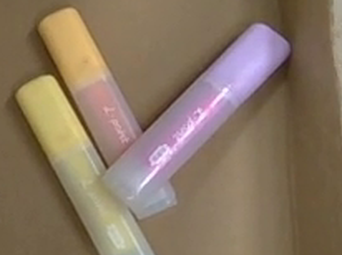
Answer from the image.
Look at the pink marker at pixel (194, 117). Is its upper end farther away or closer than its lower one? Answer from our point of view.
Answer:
Farther away.
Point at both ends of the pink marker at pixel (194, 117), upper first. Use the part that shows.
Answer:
(276, 32) and (117, 197)
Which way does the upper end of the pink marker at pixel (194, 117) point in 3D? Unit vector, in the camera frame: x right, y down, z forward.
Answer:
x=0.65, y=-0.72, z=0.24
